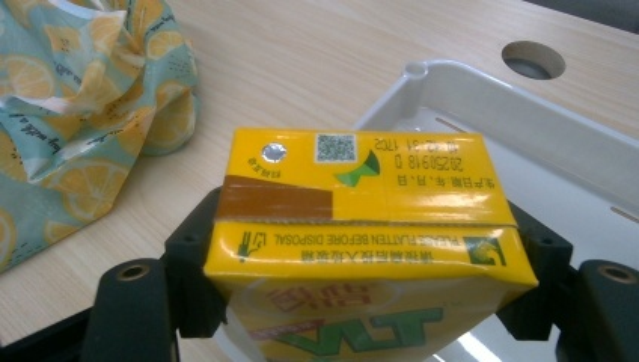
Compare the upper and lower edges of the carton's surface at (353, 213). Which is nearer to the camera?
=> lower
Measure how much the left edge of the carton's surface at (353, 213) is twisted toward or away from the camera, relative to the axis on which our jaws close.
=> 0 deg
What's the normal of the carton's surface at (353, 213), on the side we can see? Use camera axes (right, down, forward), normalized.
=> x=0.01, y=-0.54, z=-0.84
